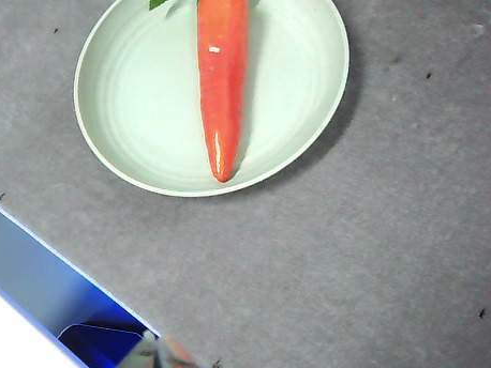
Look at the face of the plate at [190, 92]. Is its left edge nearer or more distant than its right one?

More distant

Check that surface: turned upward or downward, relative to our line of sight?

Up

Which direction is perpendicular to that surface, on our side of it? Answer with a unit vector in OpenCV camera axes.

x=-0.10, y=-0.42, z=-0.90

